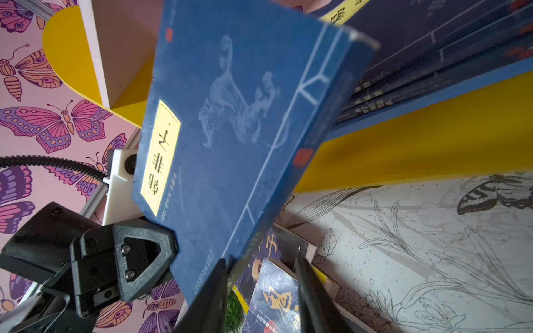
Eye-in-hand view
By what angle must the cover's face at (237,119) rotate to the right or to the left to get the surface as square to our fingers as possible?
Turn it right by 43°.
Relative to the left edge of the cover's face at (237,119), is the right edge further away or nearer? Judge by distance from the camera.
Nearer.
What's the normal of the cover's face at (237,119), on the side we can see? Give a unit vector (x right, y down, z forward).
[-0.64, 0.17, -0.75]
